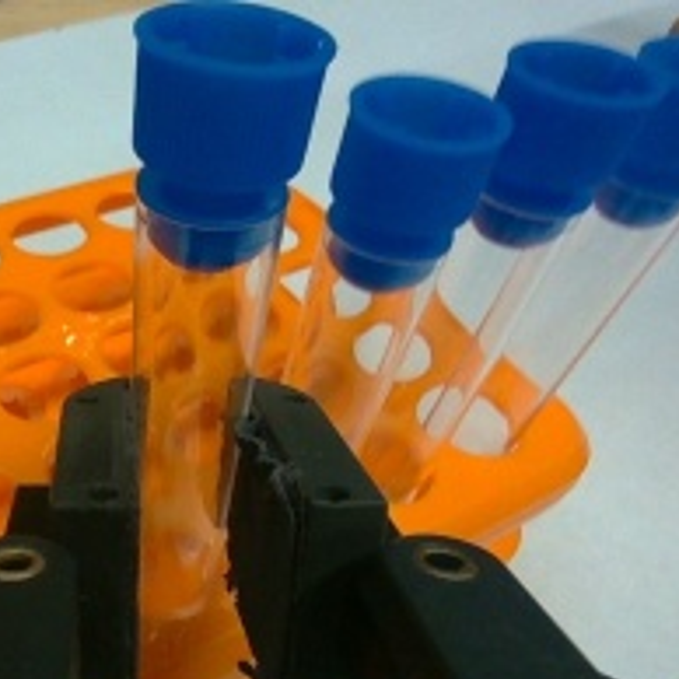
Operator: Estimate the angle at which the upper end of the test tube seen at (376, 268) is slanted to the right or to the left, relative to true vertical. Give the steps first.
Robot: Ends: upper (441, 80); lower (317, 435)
Axis, lower to upper (right, down, forward): x=0.21, y=-0.67, z=-0.71
Up: x=0.23, y=-0.73, z=-0.65
Result: 0 degrees.
